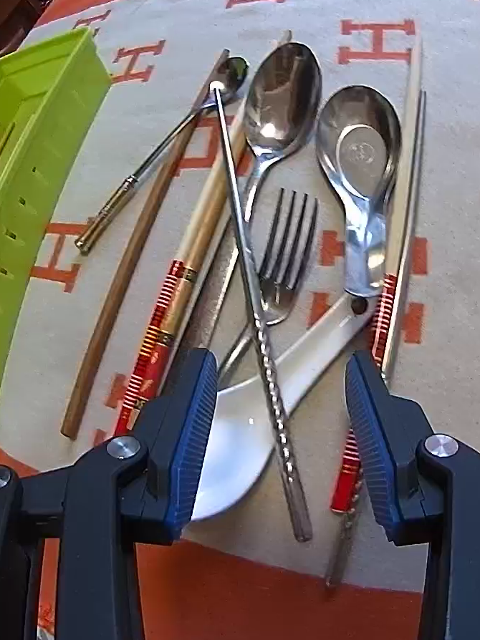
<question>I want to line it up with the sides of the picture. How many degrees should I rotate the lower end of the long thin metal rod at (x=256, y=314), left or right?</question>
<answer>Turn it 11° left</answer>
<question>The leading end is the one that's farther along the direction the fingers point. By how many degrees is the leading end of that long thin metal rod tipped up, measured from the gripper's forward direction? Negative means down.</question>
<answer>47</answer>
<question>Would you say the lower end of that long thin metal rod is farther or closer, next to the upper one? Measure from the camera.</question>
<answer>Closer</answer>
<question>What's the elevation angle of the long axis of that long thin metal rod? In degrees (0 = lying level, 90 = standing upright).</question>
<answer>0°</answer>
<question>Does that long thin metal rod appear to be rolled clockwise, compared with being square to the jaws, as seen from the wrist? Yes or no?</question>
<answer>No</answer>
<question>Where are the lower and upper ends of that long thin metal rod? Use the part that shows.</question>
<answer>(x=304, y=541) and (x=215, y=84)</answer>
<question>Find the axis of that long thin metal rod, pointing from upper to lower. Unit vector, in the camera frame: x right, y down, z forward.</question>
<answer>[0.16, 0.93, -0.34]</answer>
